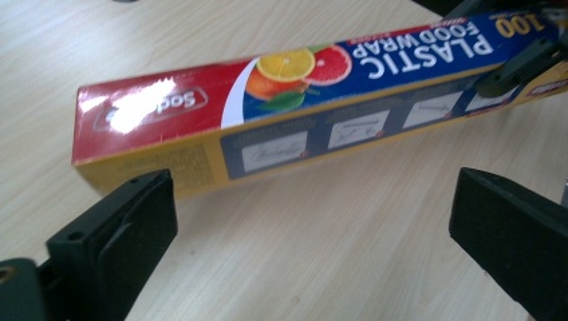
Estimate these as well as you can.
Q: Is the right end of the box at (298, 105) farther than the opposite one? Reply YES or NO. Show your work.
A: Ends: right (566, 42); left (71, 159)
Axis, left to right (right, down, forward): (0.95, -0.26, 0.17)
Result: YES
